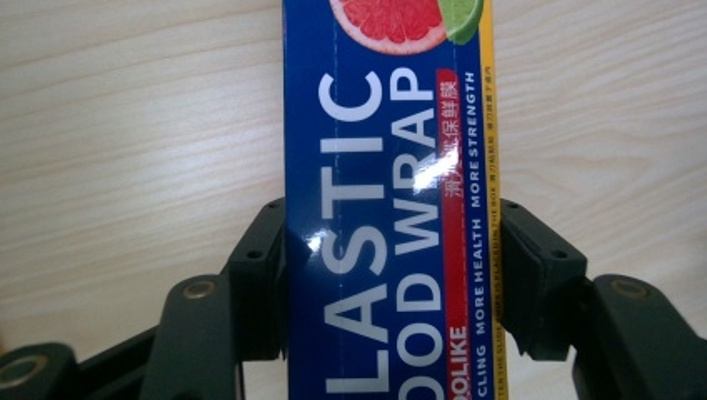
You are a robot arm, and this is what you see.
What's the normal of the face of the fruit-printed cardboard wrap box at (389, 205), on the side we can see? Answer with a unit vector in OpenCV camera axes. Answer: [0.05, -0.08, -1.00]
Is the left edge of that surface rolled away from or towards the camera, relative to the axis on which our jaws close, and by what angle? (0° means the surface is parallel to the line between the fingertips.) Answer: Towards by 3 degrees
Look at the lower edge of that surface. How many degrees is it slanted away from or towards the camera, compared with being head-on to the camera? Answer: Towards by 4 degrees
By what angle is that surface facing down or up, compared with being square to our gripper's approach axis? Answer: Up by 22 degrees
